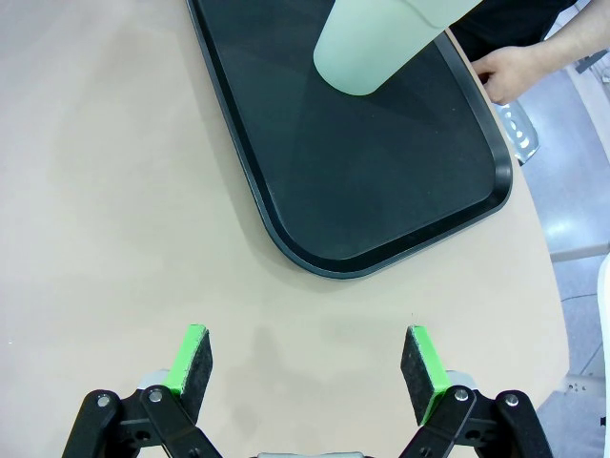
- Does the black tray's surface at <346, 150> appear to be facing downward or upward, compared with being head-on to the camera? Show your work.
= Normal (right, down, forward): (0.28, -0.19, -0.94)
Result: up
